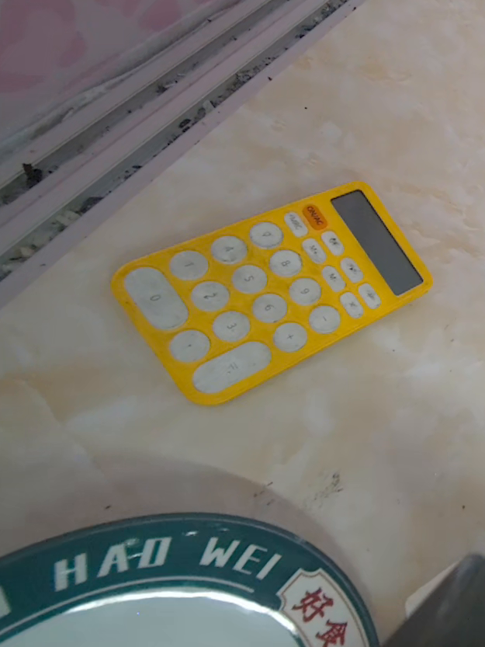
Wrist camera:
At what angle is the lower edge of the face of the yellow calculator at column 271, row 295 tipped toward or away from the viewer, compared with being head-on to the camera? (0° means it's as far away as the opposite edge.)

20 degrees toward the viewer

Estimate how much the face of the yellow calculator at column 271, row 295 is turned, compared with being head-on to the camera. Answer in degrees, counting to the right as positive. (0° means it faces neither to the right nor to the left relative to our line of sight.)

-1

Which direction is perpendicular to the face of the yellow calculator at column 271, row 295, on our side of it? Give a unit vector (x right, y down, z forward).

[-0.06, -0.31, -0.95]

